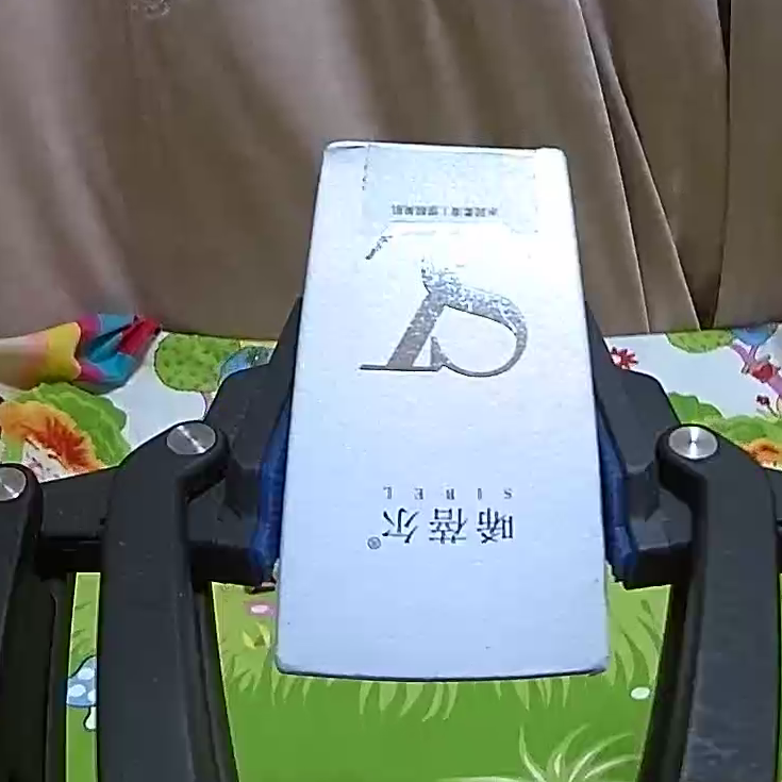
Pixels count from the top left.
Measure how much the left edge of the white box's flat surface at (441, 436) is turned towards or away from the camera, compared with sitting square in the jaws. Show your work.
Normal (right, down, forward): (-0.04, -0.28, -0.96)
Line between the fingertips: (1.00, 0.01, -0.05)
Result: towards the camera by 1°

